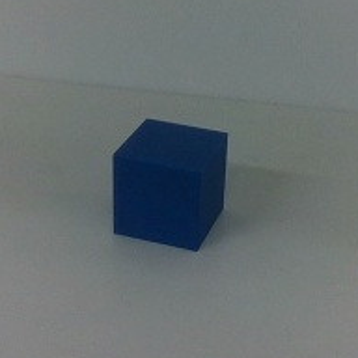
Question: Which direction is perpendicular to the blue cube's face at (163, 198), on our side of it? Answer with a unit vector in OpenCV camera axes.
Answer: x=-0.29, y=0.48, z=-0.83

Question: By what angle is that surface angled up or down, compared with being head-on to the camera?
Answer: 31° down

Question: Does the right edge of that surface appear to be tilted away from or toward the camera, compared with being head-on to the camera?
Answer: toward

